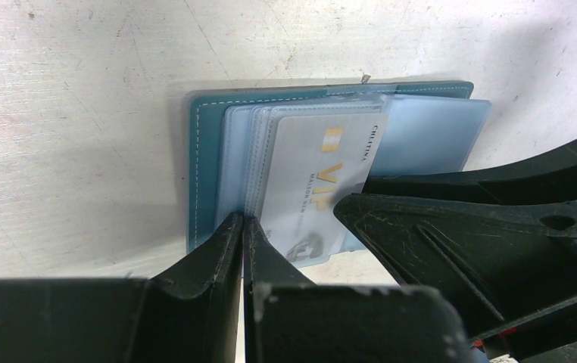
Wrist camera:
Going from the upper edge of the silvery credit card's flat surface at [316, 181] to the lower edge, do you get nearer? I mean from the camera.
Nope.
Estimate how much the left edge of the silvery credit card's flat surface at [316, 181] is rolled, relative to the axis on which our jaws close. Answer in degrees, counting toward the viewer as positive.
20
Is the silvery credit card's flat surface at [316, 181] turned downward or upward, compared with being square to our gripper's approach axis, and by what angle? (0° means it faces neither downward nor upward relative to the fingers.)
17 degrees upward.
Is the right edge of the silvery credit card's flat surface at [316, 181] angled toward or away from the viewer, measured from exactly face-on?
Away from the viewer.
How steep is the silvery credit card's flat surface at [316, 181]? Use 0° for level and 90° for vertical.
6 degrees.
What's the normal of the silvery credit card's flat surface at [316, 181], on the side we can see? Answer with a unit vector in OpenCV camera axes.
x=0.40, y=0.52, z=-0.75
